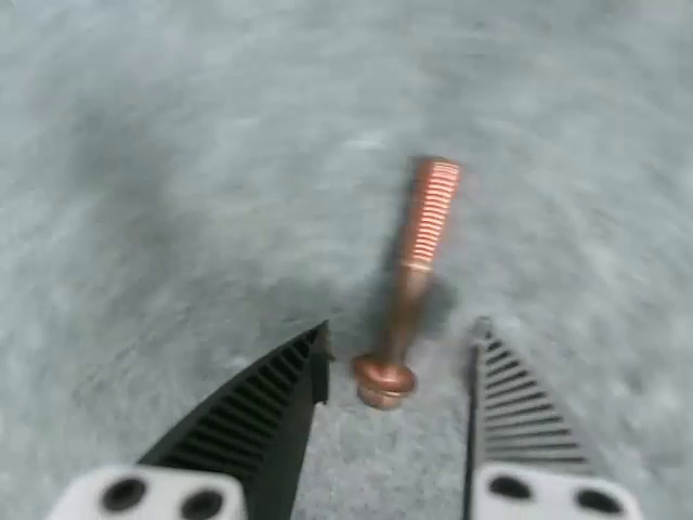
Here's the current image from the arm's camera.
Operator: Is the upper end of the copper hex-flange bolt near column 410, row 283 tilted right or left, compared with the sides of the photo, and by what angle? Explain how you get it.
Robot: Ends: upper column 442, row 158; lower column 379, row 408
Result: right by 14°
